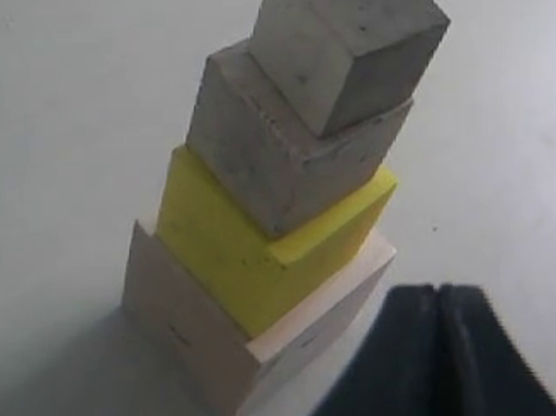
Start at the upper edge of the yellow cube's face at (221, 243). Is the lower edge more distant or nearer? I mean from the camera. More distant
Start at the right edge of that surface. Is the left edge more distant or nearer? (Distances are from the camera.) More distant
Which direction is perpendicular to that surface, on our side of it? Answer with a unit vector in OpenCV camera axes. [-0.72, 0.47, -0.51]
